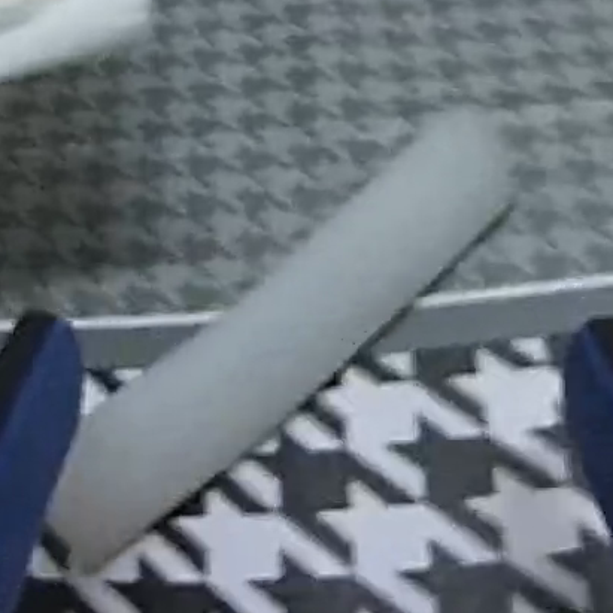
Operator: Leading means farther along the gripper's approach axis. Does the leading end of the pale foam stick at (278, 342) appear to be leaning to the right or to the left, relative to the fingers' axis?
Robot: Right
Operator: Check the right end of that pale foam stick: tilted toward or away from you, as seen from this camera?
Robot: Away
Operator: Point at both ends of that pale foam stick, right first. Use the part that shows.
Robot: (503, 132) and (46, 540)
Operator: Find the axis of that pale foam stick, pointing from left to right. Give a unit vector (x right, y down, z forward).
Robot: x=0.72, y=-0.65, z=0.25
